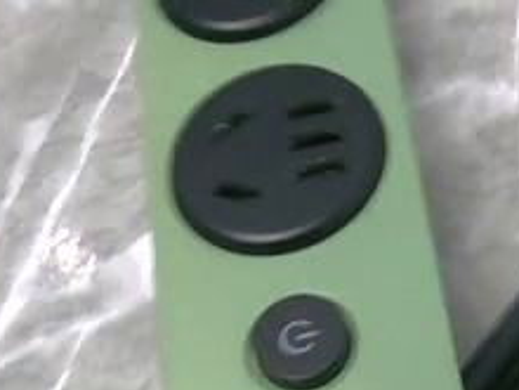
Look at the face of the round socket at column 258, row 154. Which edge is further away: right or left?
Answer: the left edge
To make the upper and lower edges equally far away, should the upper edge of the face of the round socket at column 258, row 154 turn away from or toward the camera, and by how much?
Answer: turn it toward the camera by 42 degrees
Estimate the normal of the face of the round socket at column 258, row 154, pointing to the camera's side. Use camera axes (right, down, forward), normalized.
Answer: (-0.25, -0.62, -0.74)
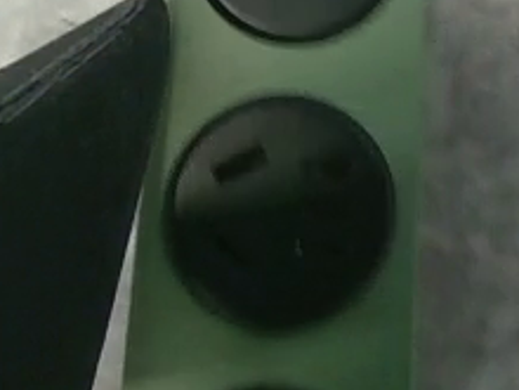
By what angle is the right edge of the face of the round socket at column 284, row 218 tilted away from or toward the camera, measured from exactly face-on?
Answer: 0 degrees
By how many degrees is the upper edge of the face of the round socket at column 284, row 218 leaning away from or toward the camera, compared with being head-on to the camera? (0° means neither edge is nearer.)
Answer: toward the camera by 4 degrees
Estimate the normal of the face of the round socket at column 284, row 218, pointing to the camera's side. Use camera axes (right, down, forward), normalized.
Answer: (-0.02, 0.04, -1.00)
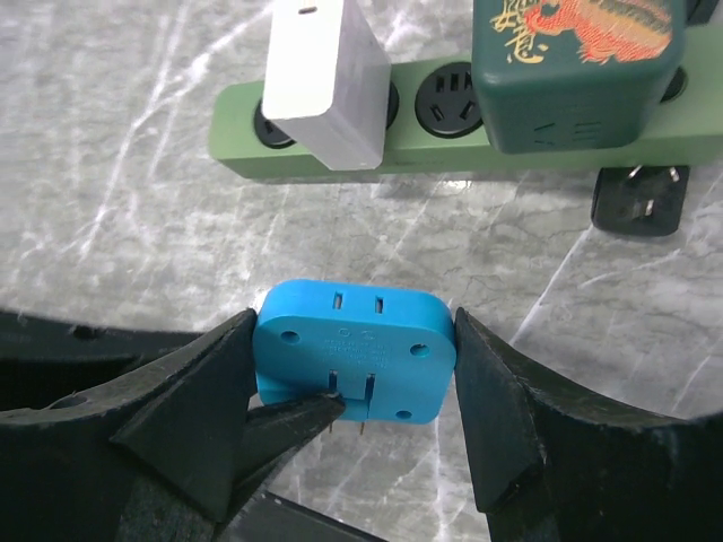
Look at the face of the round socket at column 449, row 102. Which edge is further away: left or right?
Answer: the left edge
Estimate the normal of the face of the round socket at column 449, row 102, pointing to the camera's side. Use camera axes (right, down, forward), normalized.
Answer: (-0.41, -0.12, -0.90)
